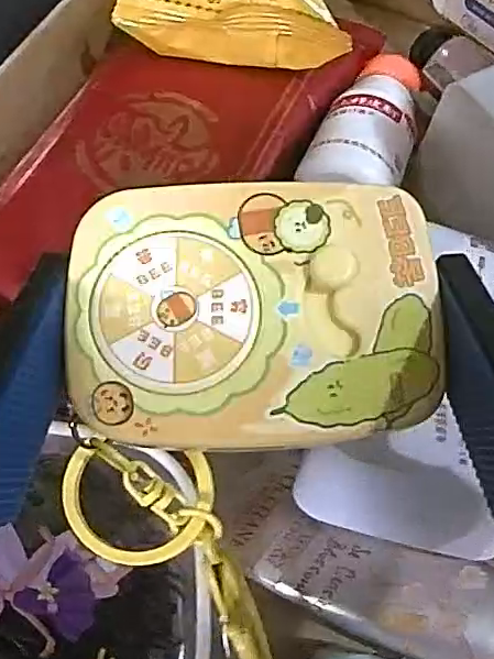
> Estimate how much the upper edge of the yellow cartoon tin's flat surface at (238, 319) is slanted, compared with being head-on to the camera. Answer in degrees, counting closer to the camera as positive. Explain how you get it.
Normal (right, down, forward): [0.04, -0.21, -0.98]
Result: -13
